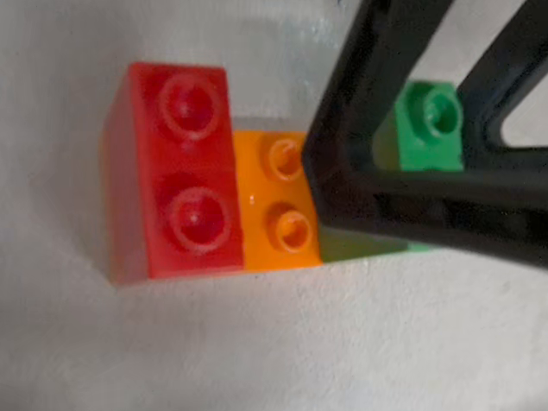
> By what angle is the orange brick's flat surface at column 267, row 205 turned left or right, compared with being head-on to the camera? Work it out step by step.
Normal (right, down, forward): (0.32, -0.05, -0.94)
Result: 18 deg right
